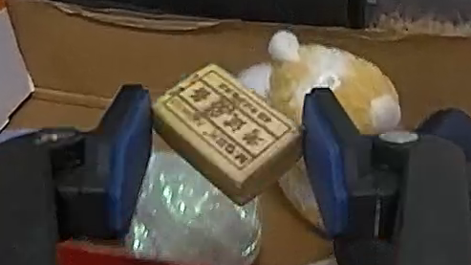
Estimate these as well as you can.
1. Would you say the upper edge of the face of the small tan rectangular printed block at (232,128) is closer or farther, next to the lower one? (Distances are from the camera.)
Farther
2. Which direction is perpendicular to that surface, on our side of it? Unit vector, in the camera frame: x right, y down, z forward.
[0.01, -0.60, -0.80]
